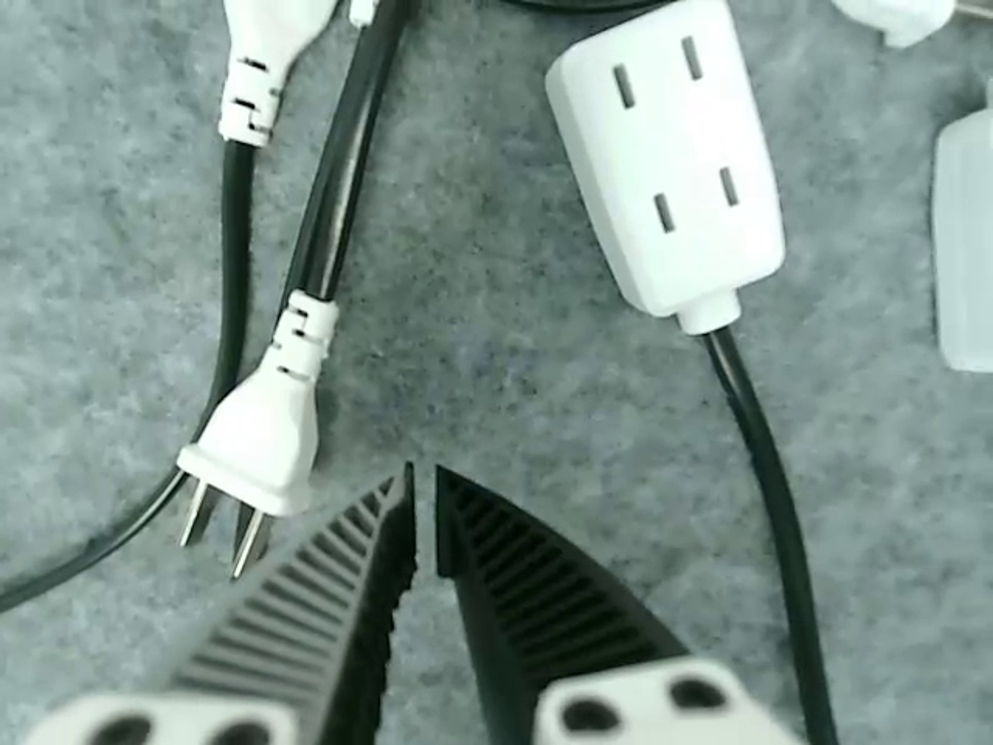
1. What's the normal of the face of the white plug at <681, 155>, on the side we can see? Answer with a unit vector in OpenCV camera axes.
x=-0.02, y=0.20, z=-0.98
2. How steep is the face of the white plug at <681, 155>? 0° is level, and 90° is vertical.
5 deg
